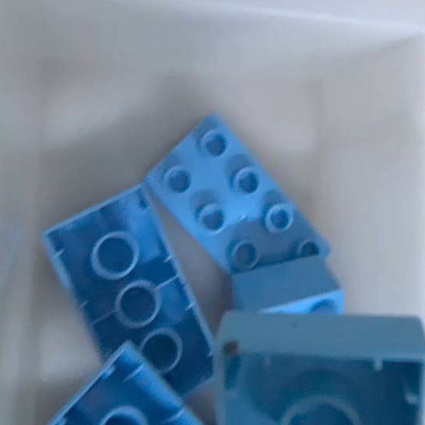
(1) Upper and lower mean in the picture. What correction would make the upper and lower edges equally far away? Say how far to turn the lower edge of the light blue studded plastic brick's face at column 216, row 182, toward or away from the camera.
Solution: Turn it 2° toward the camera
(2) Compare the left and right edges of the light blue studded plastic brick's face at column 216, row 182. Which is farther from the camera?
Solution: Right
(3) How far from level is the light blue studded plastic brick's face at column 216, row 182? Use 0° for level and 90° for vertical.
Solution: 1°
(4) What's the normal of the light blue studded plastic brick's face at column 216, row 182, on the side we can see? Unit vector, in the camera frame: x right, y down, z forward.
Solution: x=0.17, y=0.08, z=-0.98
